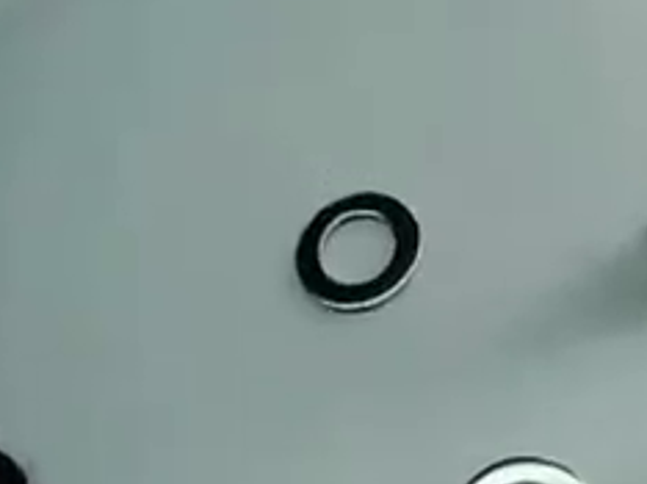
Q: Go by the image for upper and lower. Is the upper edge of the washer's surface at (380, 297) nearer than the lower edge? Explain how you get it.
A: Normal (right, down, forward): [-0.29, -0.48, -0.83]
Result: no
